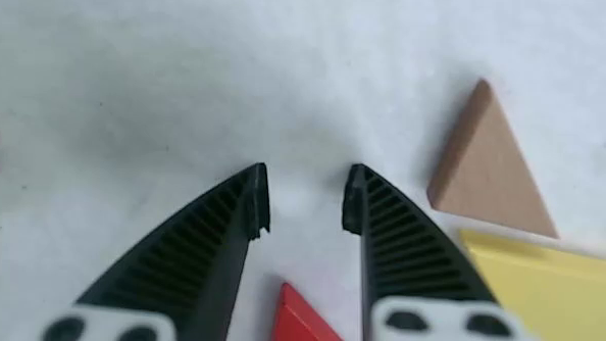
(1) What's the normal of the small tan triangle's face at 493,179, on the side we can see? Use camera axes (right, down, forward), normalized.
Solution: x=-0.07, y=0.52, z=-0.85
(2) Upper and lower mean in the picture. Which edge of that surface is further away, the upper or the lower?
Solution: lower
